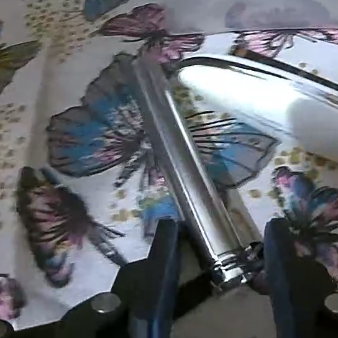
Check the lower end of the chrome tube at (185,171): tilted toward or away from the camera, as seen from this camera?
Toward the camera.
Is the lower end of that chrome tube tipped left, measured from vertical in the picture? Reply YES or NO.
NO
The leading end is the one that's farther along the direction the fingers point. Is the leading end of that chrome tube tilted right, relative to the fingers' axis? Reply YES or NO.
NO
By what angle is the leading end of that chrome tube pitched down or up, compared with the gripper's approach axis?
Up by 39°.
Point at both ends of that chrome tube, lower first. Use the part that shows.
(237,285) and (137,56)
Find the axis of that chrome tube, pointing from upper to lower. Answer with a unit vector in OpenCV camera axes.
x=0.32, y=0.80, z=-0.51
